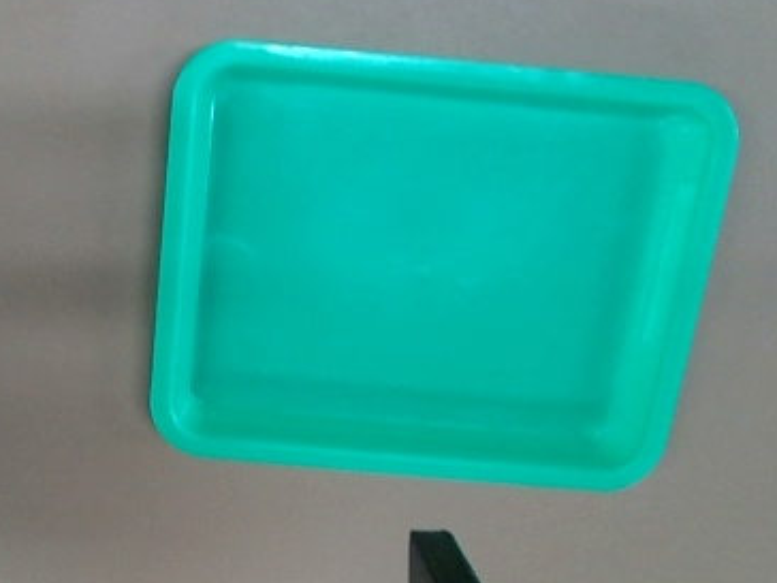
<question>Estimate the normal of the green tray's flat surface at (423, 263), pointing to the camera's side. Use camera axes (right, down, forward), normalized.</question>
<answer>[0.17, 0.29, -0.94]</answer>
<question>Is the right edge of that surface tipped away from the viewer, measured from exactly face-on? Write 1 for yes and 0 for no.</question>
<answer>1</answer>
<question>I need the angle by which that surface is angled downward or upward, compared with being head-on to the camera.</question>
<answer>16° downward</answer>
